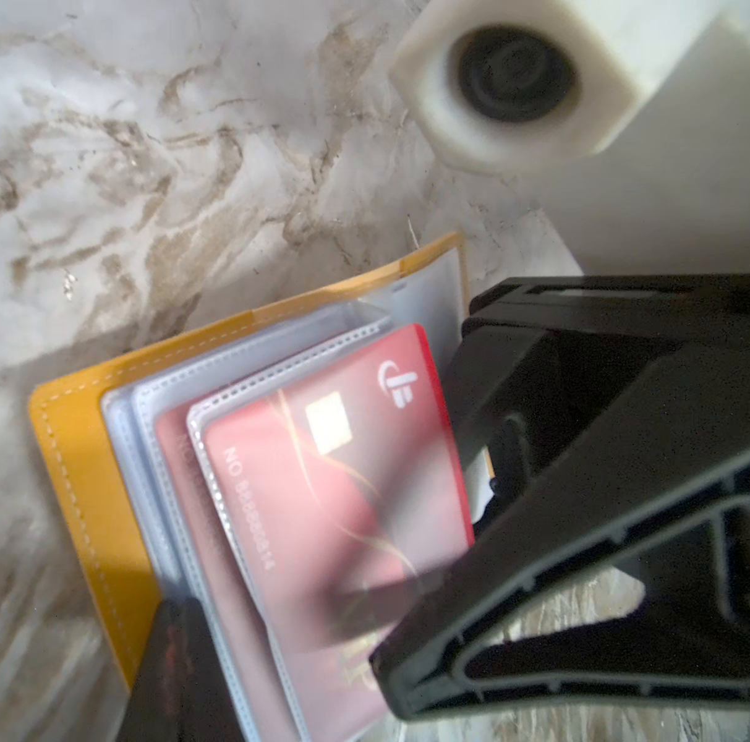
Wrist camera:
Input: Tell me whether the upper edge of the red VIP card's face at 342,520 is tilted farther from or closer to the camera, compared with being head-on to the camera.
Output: Closer
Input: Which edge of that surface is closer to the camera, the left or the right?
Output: Left
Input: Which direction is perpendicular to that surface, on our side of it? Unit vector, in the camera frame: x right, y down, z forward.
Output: [0.59, 0.08, -0.80]
